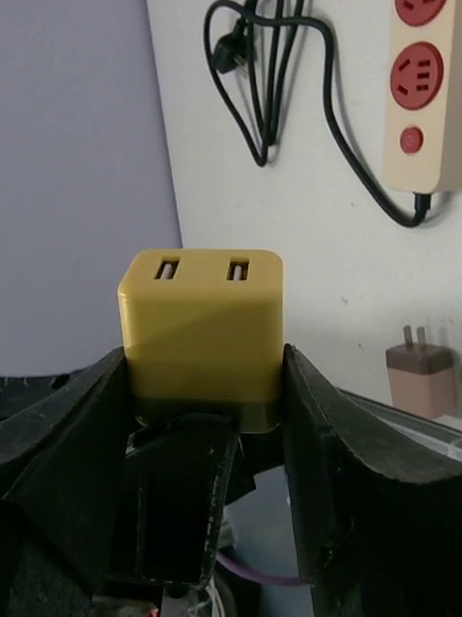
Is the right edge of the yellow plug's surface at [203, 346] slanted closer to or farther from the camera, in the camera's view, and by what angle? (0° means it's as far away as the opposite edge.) 8° closer
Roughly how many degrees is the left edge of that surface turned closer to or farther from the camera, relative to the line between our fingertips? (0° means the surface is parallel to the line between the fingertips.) 5° farther
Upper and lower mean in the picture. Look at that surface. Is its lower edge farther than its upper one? Yes
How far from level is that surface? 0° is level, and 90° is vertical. 59°
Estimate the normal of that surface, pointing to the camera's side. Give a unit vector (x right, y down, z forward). [-0.08, 0.41, -0.91]
